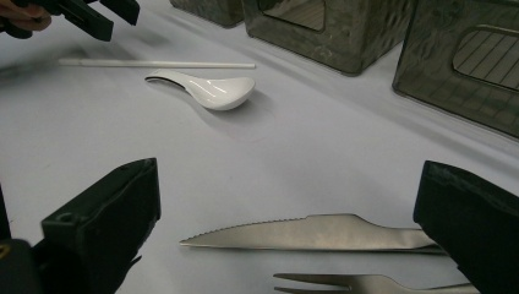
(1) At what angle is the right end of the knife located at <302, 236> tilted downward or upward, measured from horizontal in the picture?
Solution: 0°
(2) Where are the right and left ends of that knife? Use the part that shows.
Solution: <441, 235> and <181, 236>
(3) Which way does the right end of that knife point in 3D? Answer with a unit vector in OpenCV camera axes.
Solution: x=0.99, y=-0.05, z=-0.15
